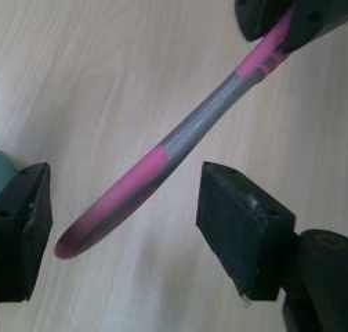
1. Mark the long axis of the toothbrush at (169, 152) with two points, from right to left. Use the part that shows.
(302, 19) and (61, 259)
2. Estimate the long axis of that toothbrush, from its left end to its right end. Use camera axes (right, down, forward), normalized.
(0.69, -0.71, 0.17)
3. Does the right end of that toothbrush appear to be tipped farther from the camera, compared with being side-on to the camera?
Yes
